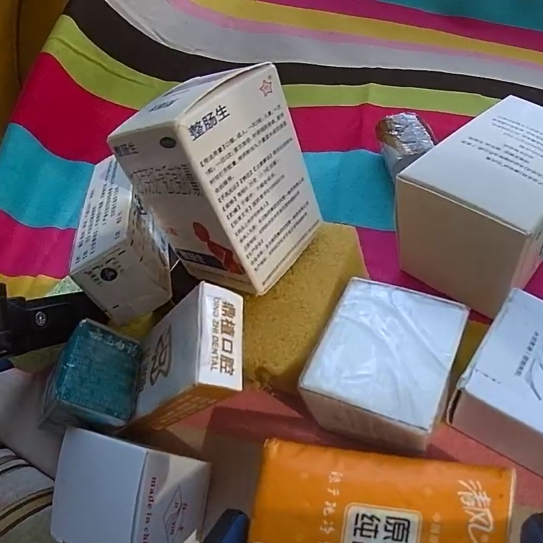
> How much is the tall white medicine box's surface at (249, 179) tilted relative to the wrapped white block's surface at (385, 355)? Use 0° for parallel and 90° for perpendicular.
82°
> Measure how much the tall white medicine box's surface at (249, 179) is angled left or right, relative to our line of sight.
43° right
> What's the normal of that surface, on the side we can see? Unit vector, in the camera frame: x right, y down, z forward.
x=0.72, y=0.22, z=-0.65
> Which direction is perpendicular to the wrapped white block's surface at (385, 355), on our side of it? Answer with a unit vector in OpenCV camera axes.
x=-0.27, y=-0.63, z=-0.72
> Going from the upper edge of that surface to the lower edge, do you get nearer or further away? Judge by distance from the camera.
nearer
